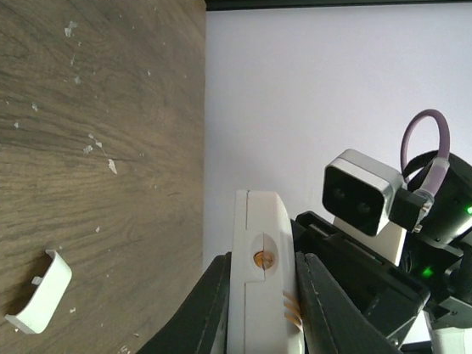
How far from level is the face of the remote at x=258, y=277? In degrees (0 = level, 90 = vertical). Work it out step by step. Normal (right, down, forward): x=-0.11, y=-0.66, z=-0.74
Up: x=0.99, y=0.00, z=-0.16
Result: 89 deg
